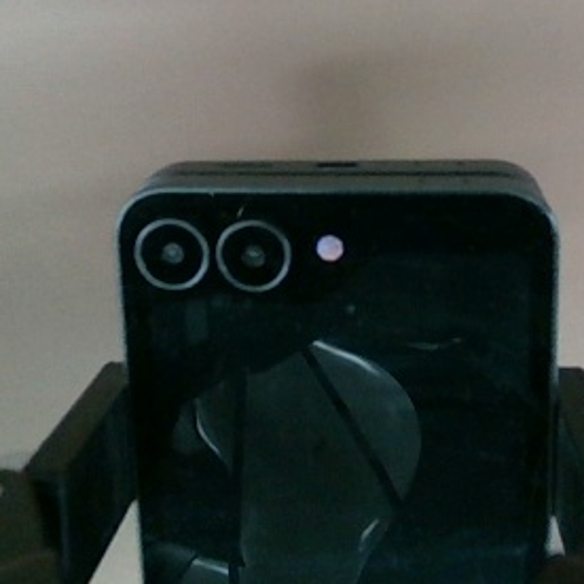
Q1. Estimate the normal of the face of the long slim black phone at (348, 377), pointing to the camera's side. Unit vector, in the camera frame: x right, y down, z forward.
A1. x=-0.16, y=0.40, z=-0.90

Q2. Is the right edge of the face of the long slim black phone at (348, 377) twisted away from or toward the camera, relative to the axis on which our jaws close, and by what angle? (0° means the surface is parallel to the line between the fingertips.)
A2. 3 degrees toward the camera.

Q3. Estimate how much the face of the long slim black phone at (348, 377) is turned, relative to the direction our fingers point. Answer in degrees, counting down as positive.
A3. 5

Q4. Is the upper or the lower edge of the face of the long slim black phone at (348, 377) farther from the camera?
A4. The lower edge.

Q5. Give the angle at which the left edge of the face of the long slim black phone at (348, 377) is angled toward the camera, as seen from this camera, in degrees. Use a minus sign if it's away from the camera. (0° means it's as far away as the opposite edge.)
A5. -7

